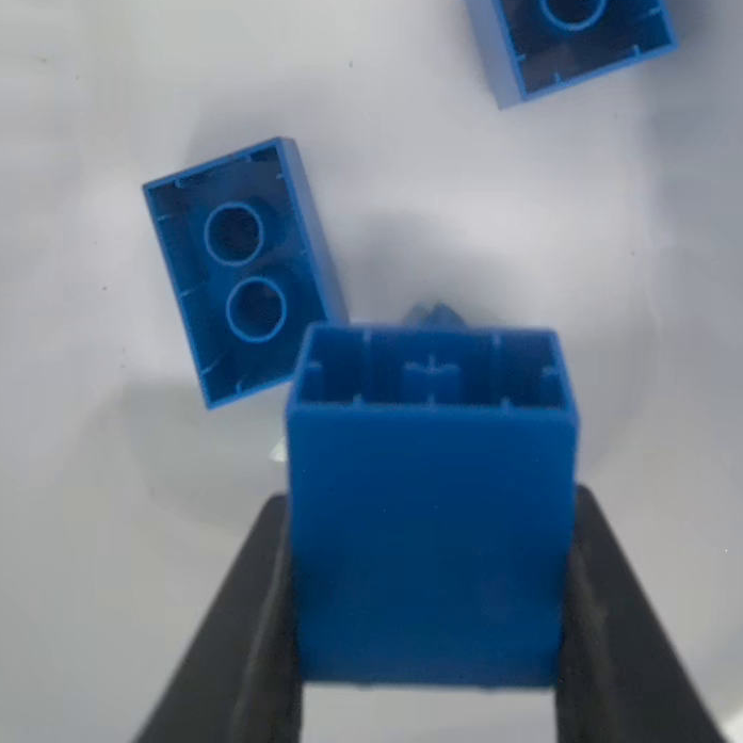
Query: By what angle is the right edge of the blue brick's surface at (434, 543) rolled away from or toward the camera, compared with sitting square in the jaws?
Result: toward by 2 degrees
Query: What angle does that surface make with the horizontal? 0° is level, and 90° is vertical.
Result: 11 degrees
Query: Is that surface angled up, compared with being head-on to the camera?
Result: no
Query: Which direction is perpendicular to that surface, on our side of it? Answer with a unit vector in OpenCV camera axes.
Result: (-0.08, 0.46, -0.89)
